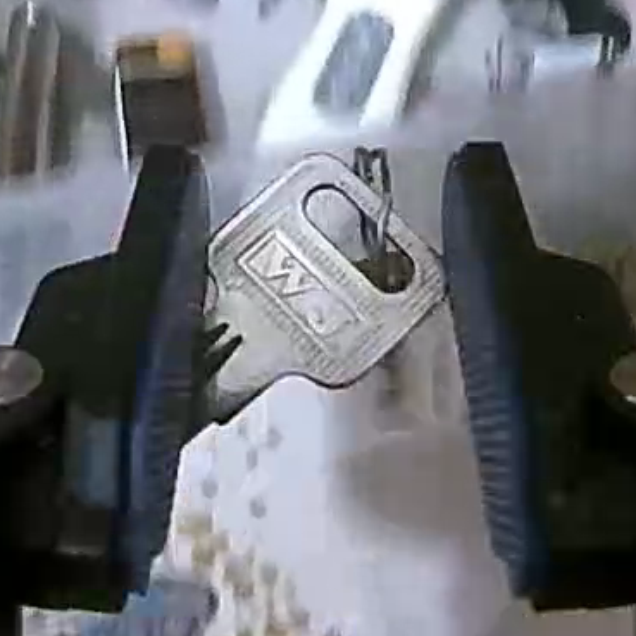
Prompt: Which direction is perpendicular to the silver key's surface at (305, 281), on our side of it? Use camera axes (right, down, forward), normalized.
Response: (-0.04, -0.26, -0.97)

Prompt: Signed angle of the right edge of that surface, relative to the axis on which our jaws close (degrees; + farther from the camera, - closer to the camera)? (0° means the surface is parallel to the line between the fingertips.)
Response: -2

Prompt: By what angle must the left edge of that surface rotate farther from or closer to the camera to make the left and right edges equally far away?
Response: turn it 3 degrees closer to the camera

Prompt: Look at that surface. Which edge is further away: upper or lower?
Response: the upper edge

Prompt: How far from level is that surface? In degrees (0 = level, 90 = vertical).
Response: 18 degrees

